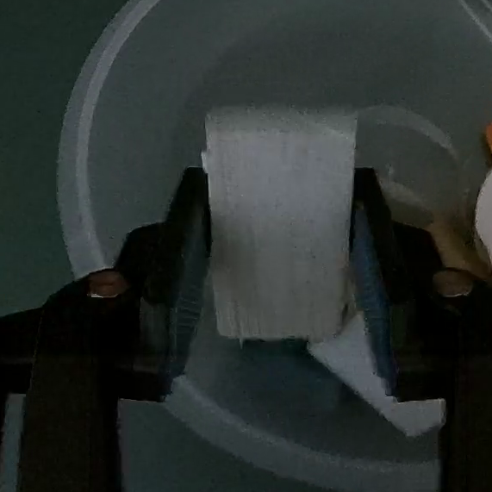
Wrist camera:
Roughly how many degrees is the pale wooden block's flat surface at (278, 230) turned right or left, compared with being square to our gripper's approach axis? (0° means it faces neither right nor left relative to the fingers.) 0°.
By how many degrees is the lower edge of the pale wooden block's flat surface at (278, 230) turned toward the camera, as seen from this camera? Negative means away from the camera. -31
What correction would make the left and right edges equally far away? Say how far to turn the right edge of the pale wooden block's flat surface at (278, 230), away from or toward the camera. 0°.
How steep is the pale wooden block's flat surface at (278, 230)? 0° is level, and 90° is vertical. 51°.
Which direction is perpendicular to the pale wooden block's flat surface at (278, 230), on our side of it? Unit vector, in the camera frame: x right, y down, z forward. [-0.06, 0.54, -0.84]
